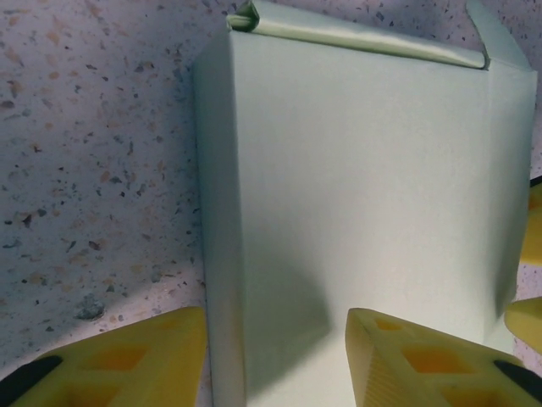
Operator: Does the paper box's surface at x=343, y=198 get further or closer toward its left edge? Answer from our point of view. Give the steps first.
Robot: Normal (right, down, forward): x=0.46, y=0.01, z=-0.89
Result: closer
